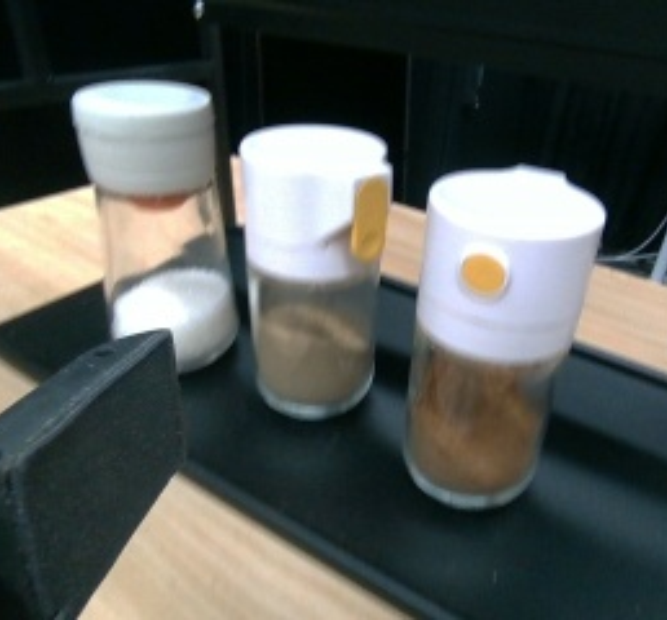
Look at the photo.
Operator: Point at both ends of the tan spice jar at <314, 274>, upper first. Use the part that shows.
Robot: <314, 124> and <315, 419>
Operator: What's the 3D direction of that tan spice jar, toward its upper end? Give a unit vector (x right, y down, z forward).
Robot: (0.02, -0.80, -0.60)
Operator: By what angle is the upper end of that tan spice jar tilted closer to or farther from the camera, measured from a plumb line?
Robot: Closer by 6 degrees
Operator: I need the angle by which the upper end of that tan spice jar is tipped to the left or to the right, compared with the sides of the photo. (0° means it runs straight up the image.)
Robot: 0 degrees
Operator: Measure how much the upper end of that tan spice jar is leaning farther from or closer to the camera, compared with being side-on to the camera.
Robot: Closer by 36 degrees
